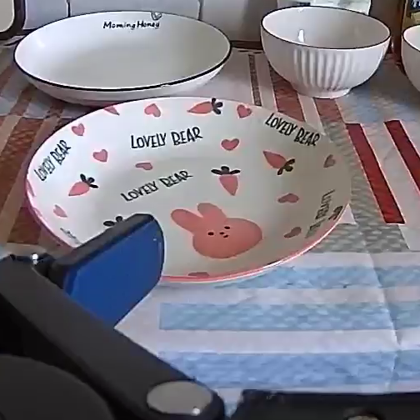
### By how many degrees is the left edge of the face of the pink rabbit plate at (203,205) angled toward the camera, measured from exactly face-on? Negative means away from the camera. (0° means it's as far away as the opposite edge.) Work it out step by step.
Normal (right, down, forward): (-0.01, -0.81, -0.58)
Result: -1

